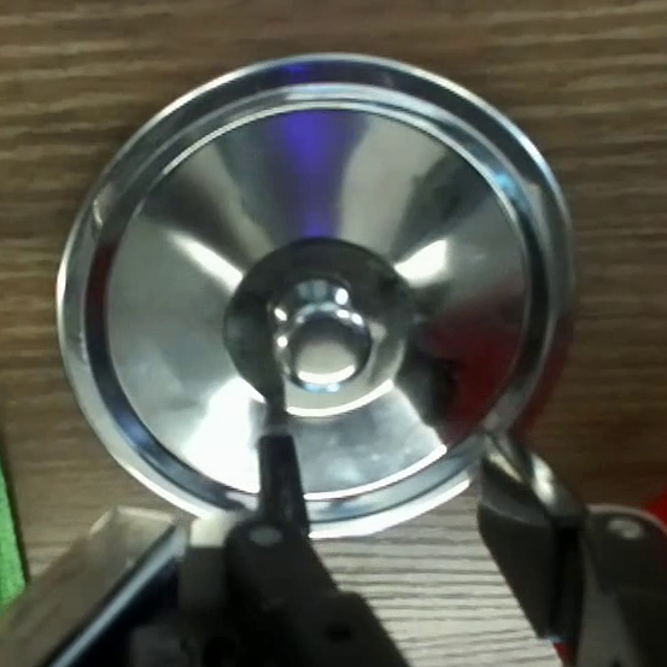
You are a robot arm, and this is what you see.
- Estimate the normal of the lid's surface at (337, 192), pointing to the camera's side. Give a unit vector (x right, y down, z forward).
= (0.09, 0.38, -0.92)
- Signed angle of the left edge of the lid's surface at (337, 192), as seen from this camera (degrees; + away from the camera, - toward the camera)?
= -5
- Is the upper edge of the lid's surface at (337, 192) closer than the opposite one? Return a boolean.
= true
